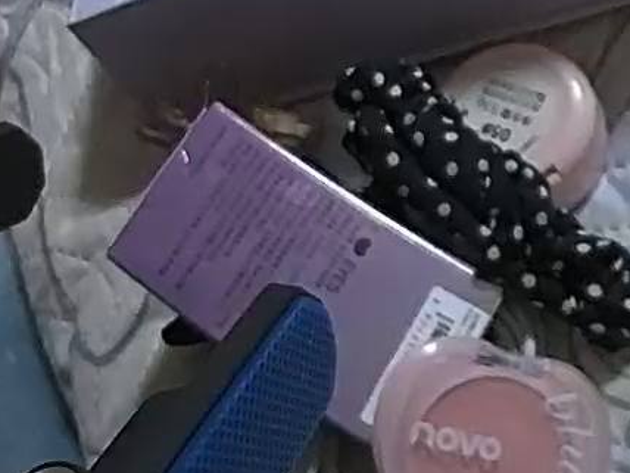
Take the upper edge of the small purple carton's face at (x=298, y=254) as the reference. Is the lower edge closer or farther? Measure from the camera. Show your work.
Normal (right, down, forward): (-0.15, -0.25, -0.96)
Result: closer
